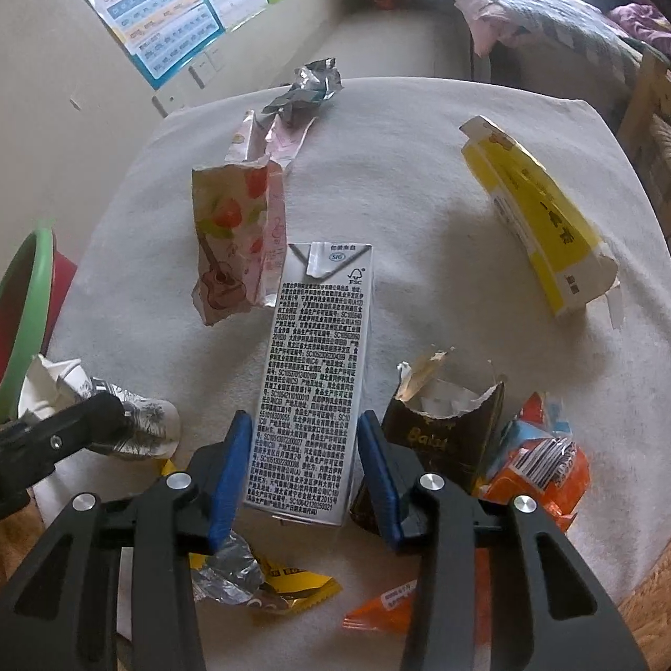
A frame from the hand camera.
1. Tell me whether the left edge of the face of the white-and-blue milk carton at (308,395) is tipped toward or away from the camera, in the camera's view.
away
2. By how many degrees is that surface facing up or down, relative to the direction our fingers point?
31 degrees up
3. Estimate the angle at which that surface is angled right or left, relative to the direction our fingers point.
16 degrees left
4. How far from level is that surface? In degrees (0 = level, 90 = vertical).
2 degrees
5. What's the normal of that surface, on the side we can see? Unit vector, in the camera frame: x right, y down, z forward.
x=-0.14, y=-0.29, z=-0.94
